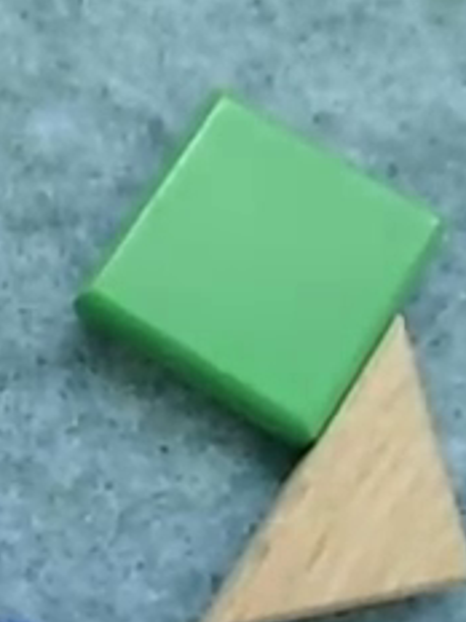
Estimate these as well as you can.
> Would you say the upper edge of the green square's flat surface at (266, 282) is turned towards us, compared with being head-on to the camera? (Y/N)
N
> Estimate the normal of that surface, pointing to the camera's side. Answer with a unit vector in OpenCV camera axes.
(0.18, -0.28, -0.94)
